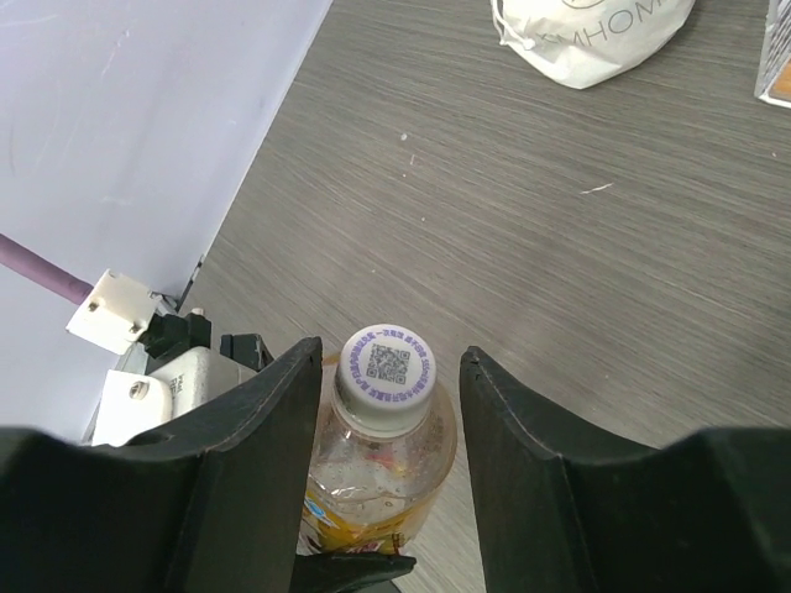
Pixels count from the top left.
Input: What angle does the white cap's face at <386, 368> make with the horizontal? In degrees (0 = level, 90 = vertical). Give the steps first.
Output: Normal (right, down, forward): [0.14, -0.54, -0.83]
Up: [-0.55, -0.17, -0.81]
Result: 46°
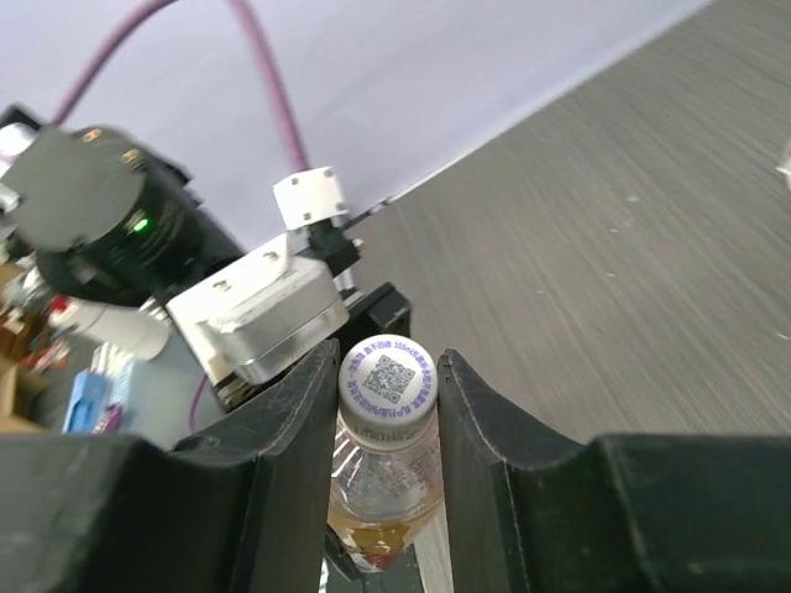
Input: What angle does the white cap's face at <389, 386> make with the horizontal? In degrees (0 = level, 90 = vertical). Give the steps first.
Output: Normal (right, down, forward): [0.03, -0.45, -0.89]
Up: [-0.49, -0.48, -0.73]
Result: 32°
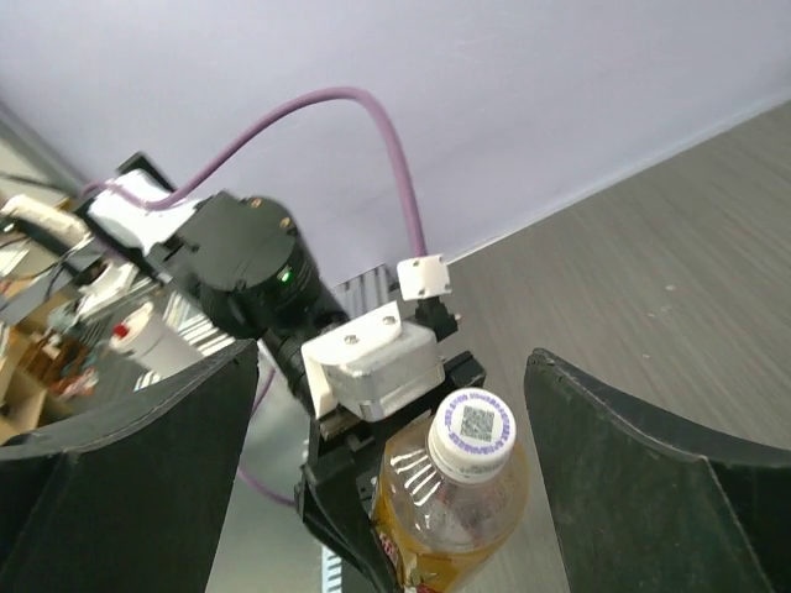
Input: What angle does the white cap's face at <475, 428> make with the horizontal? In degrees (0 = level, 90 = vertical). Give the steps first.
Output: Normal (right, down, forward): [0.01, -0.60, -0.80]
Up: [-0.47, -0.63, -0.62]
Result: 30°
